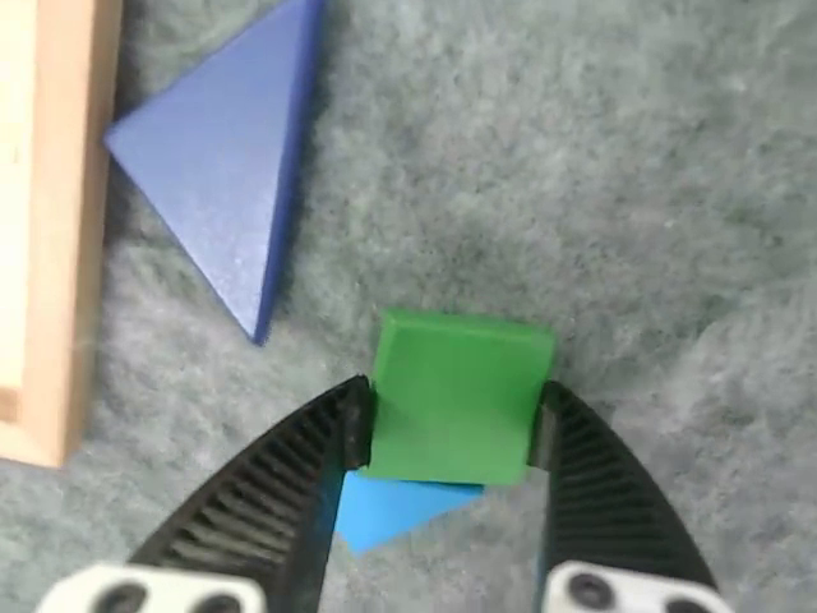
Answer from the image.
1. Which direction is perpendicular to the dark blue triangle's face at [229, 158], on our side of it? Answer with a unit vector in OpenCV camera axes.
x=-0.08, y=0.37, z=-0.92
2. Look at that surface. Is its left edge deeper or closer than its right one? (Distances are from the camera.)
Deeper
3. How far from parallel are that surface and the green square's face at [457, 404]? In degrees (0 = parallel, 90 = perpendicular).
7 degrees
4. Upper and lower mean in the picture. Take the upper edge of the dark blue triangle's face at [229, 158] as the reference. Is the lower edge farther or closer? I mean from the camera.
Farther
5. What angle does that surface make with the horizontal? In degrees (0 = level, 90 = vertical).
4 degrees
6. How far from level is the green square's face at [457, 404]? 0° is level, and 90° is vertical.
3 degrees
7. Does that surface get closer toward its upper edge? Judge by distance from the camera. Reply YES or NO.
YES
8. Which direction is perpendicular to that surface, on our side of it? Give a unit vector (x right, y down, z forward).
x=0.03, y=0.40, z=-0.92
